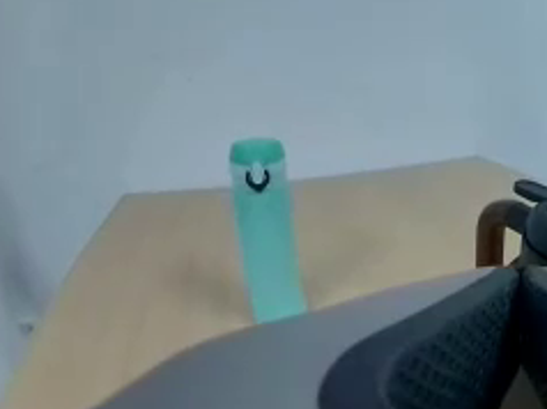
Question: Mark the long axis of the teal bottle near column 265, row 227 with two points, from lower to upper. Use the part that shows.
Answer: column 282, row 318 and column 256, row 138

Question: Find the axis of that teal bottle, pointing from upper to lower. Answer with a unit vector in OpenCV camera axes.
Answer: x=0.10, y=0.91, z=0.40

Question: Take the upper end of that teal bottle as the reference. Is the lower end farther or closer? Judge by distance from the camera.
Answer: Farther.

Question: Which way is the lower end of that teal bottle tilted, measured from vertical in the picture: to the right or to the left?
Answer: Right.

